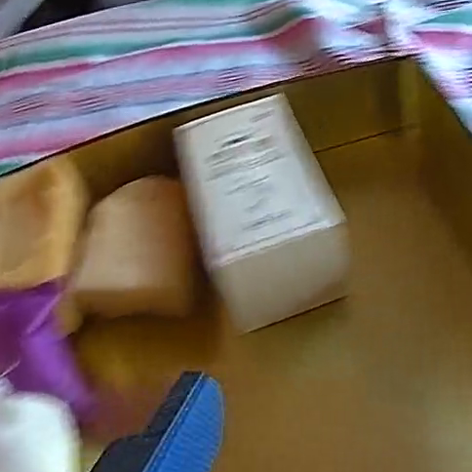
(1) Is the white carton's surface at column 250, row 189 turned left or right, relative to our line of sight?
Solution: left
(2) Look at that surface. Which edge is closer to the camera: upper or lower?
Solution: lower
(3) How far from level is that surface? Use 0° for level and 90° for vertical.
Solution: 2°
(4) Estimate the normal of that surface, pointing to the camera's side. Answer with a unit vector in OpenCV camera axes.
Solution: [-0.21, -0.64, -0.74]
